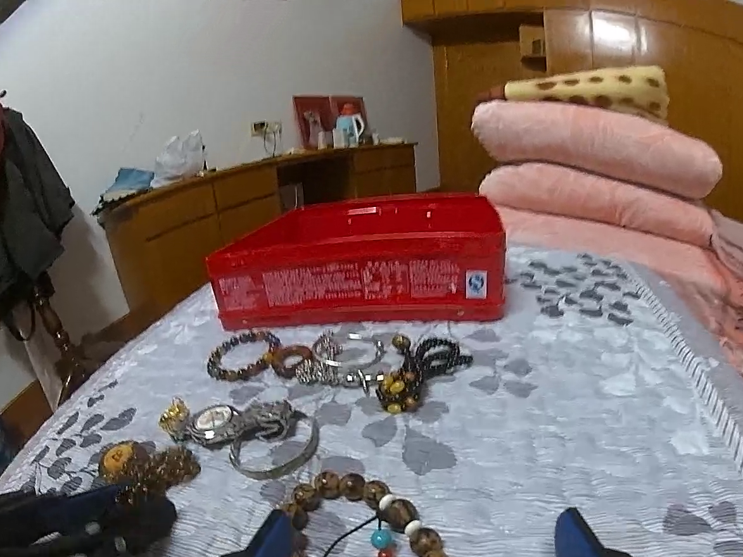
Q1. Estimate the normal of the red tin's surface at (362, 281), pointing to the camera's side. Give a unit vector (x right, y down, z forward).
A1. [-0.20, 0.33, -0.92]

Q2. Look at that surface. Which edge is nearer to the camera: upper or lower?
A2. upper

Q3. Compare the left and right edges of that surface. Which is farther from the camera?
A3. left

